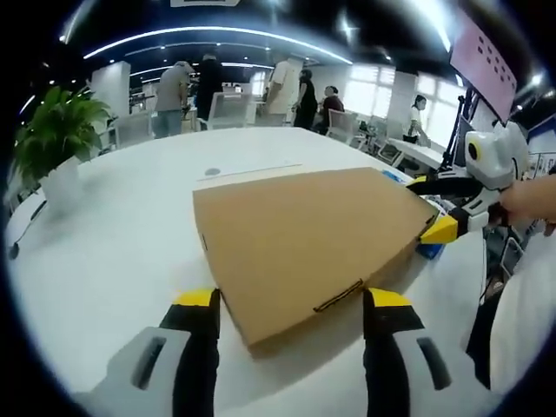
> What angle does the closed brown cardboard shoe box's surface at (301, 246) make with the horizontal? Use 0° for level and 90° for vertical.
3°
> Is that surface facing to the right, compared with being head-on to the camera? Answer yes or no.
yes
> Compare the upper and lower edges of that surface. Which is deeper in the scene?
upper
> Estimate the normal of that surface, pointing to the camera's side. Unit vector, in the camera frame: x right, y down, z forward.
(0.10, -0.79, -0.60)
